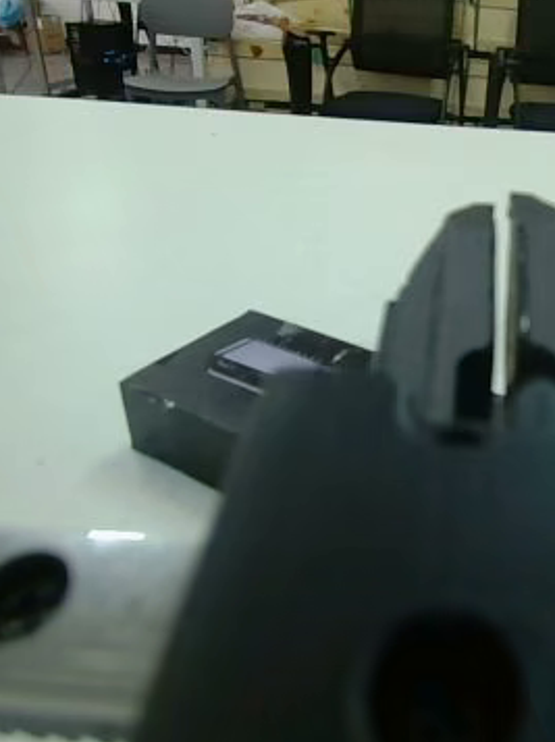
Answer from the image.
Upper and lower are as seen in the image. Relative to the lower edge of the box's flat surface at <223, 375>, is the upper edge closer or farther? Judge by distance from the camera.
farther
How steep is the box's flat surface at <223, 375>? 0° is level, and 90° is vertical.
3°
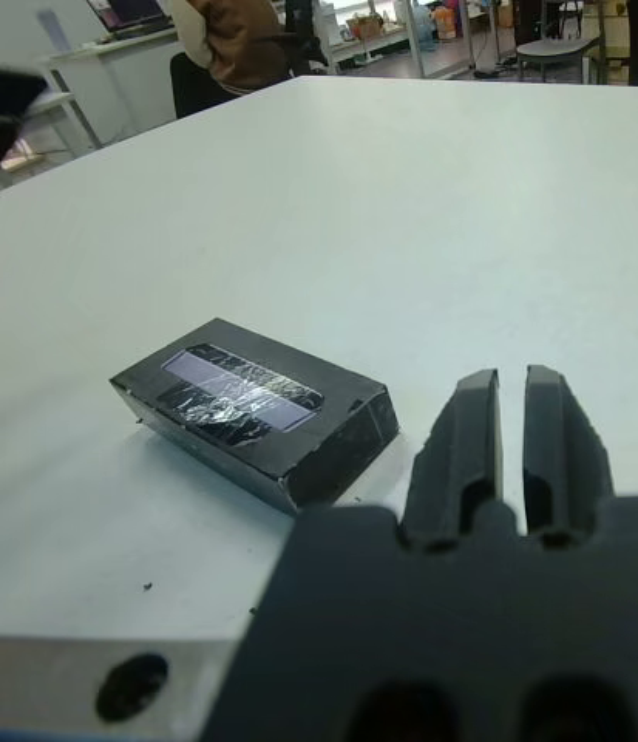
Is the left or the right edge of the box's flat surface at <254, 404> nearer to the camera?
right
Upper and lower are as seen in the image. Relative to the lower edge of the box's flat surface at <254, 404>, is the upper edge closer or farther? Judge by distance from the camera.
farther
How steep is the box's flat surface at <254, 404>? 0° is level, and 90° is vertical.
2°
